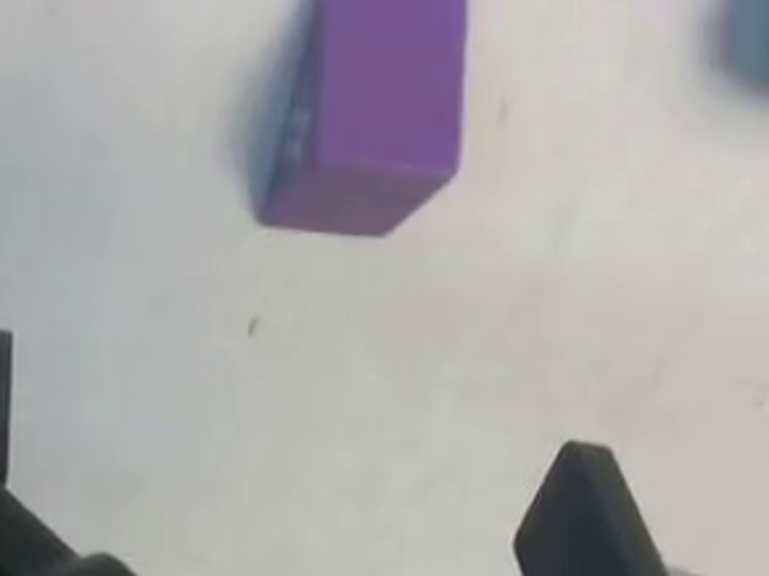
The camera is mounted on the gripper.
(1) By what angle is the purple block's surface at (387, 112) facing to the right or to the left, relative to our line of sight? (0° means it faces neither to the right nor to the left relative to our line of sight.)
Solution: 13° right
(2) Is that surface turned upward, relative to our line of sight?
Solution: Yes
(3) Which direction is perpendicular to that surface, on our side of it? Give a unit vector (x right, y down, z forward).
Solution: x=0.21, y=-0.28, z=-0.94
